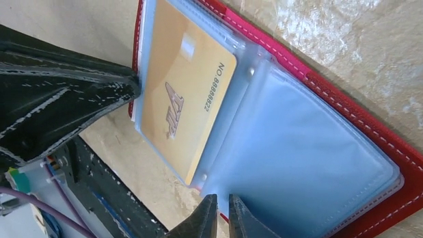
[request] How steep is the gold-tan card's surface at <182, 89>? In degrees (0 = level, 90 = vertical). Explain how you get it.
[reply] Normal (right, down, forward): x=-0.72, y=0.25, z=-0.65
Up: x=-0.69, y=0.26, z=-0.67
Result: 2°
